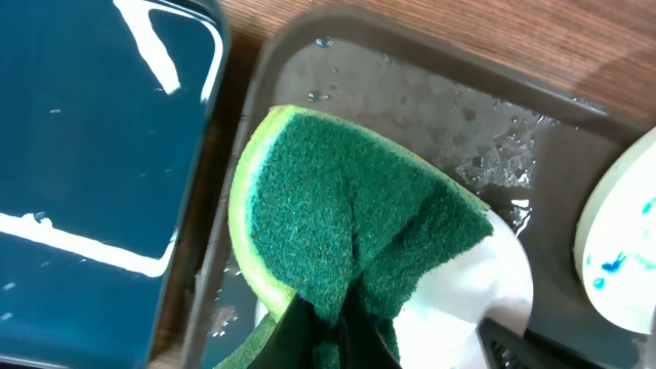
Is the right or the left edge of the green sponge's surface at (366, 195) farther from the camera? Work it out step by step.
Normal (right, down, forward): (0.17, -0.18, -0.97)
Result: the right edge

